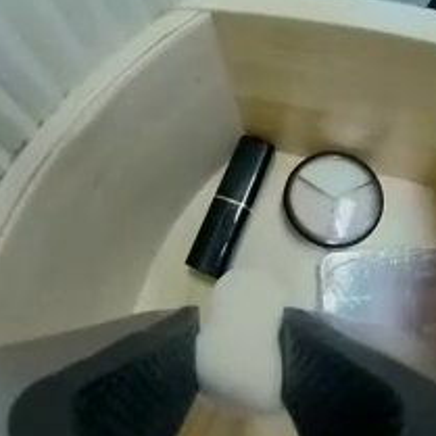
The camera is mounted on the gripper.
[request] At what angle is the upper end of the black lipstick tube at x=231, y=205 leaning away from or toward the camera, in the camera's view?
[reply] Away from the camera by 11 degrees.
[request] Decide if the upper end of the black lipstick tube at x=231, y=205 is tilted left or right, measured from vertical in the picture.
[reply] Right.
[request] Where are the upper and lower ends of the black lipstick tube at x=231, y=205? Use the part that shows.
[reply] x=260, y=139 and x=202, y=273
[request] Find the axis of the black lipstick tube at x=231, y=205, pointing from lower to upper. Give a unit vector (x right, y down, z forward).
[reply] (0.40, -0.91, 0.12)
